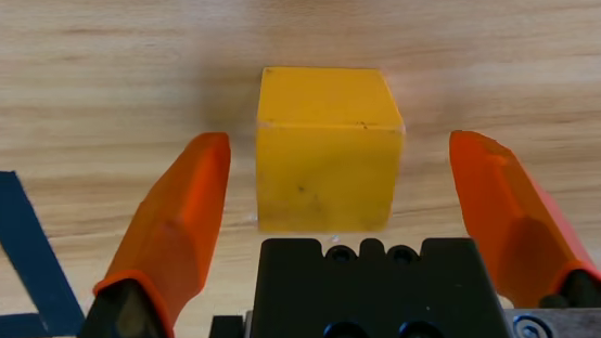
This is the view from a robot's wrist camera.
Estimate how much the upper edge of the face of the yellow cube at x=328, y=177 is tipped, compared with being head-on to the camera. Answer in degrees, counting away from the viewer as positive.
-36
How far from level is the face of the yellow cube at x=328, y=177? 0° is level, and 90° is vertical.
3 degrees.
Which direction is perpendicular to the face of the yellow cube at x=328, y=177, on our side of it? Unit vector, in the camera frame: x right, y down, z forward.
(0.01, 0.57, -0.82)
